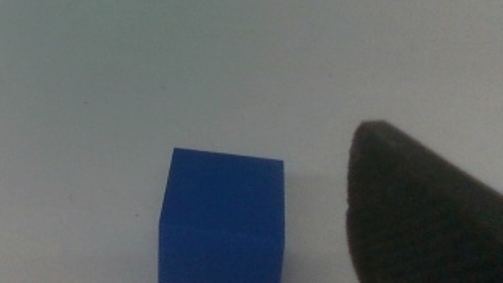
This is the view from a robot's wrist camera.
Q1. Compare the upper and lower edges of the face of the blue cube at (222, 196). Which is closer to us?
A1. lower

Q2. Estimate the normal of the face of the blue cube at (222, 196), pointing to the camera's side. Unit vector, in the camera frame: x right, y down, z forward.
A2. (0.10, -0.78, -0.61)

